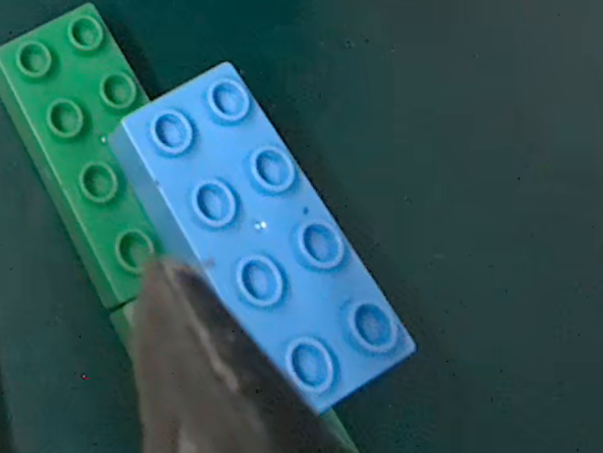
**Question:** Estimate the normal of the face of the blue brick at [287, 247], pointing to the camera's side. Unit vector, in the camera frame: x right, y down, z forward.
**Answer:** (0.40, -0.21, -0.89)

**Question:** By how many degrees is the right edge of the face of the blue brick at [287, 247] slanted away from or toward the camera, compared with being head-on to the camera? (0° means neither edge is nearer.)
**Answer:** Away by 24 deg

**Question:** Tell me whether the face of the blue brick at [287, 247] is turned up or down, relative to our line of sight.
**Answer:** Up

